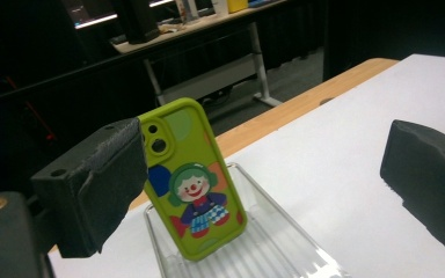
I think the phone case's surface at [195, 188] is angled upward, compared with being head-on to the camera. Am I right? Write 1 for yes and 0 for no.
0
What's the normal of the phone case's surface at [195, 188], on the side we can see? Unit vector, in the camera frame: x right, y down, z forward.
[0.33, 0.19, -0.92]
